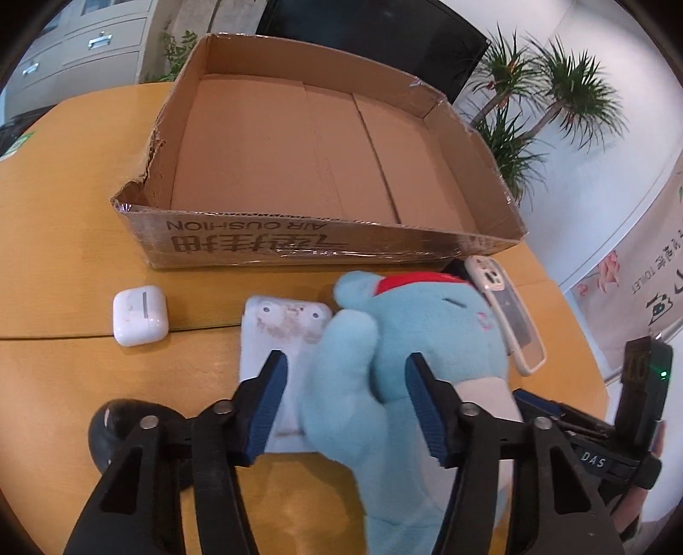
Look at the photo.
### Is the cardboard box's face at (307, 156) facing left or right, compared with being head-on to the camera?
Right

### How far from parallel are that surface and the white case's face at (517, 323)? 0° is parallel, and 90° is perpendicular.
12°

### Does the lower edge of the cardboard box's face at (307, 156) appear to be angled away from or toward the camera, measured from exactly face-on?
Toward

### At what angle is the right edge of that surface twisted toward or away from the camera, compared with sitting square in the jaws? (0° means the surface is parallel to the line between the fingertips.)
25° away

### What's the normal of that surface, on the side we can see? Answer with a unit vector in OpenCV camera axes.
(0.44, -0.35, -0.83)

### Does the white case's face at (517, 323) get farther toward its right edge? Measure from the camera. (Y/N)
Y

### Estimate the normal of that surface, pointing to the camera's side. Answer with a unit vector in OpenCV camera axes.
(0.32, -0.53, -0.79)

